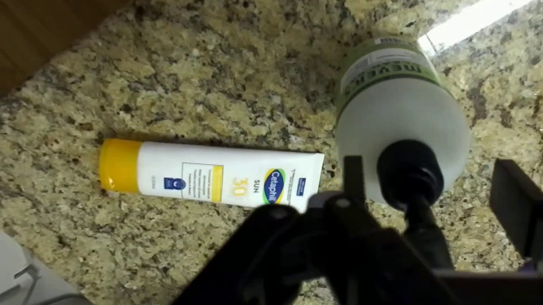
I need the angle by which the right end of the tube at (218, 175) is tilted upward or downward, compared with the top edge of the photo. downward by 5°
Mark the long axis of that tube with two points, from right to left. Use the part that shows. (321, 184) and (98, 164)
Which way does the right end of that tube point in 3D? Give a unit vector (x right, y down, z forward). (0.99, 0.11, 0.07)
